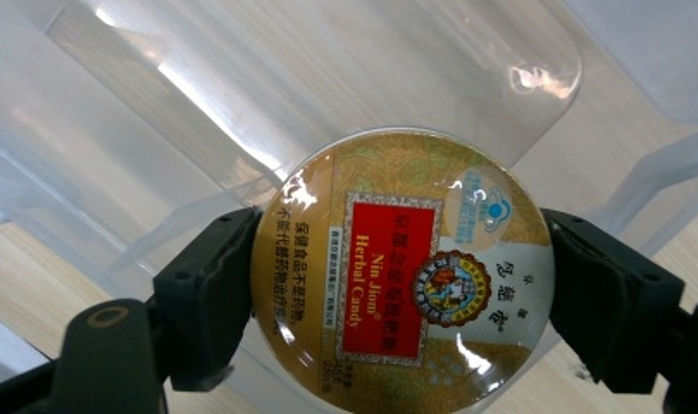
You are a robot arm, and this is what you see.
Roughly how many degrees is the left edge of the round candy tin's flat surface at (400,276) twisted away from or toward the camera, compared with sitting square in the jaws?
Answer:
away from the camera by 2°
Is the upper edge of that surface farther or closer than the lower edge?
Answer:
closer
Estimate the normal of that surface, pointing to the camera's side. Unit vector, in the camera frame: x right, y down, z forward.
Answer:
x=-0.07, y=0.15, z=-0.99
